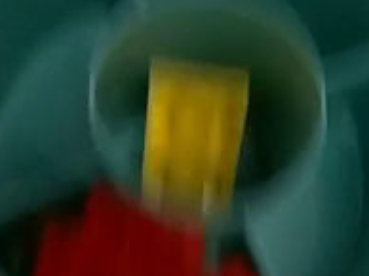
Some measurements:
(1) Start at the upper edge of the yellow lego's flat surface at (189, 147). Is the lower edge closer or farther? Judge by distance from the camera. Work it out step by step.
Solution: Normal (right, down, forward): (0.14, -0.23, -0.96)
Result: closer
